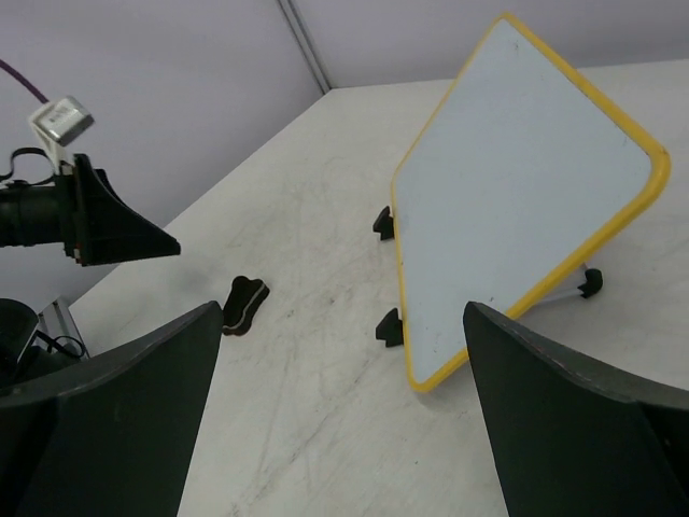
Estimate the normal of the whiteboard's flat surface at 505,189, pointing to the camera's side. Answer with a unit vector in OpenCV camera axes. x=-0.90, y=-0.34, z=-0.26
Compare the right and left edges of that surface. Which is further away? The left edge.
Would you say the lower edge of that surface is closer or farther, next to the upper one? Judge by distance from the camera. Closer.
